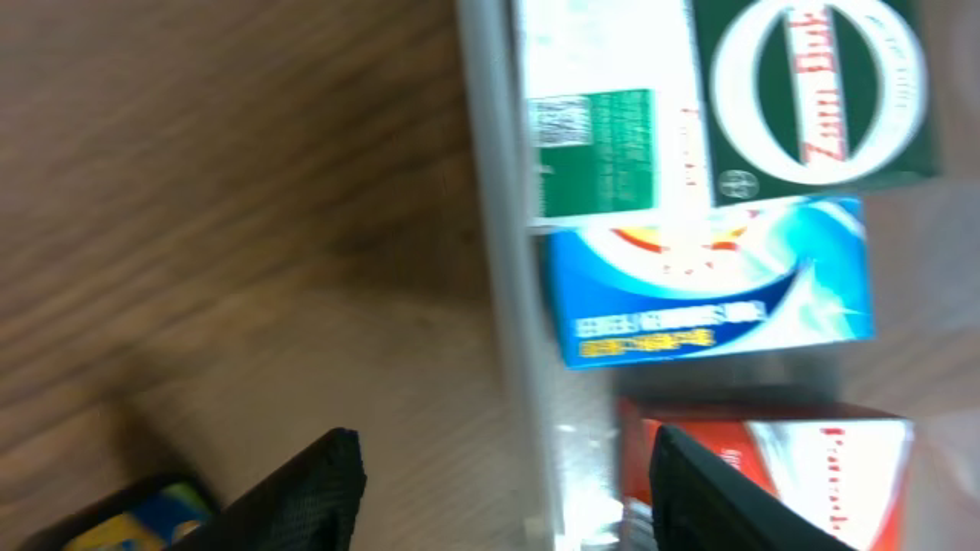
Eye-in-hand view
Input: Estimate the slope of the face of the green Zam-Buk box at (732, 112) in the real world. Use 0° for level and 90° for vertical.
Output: 4°
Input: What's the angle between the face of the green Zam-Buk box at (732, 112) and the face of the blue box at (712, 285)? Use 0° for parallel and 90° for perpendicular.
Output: 2°
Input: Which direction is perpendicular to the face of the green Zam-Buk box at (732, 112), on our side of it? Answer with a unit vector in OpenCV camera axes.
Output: [-0.06, 0.06, -1.00]
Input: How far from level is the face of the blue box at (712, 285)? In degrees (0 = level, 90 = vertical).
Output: 4°
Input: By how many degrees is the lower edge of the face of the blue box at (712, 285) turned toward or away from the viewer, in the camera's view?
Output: 4° away
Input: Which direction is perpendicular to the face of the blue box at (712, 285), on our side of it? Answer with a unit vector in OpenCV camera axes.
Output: [-0.03, 0.05, -1.00]
